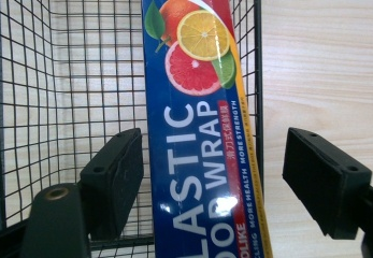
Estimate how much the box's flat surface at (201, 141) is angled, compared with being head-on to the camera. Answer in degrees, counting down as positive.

-12

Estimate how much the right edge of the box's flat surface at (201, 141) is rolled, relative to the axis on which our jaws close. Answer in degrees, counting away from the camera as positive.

4

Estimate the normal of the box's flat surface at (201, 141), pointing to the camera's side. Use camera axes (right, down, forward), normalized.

[0.05, -0.26, -0.96]

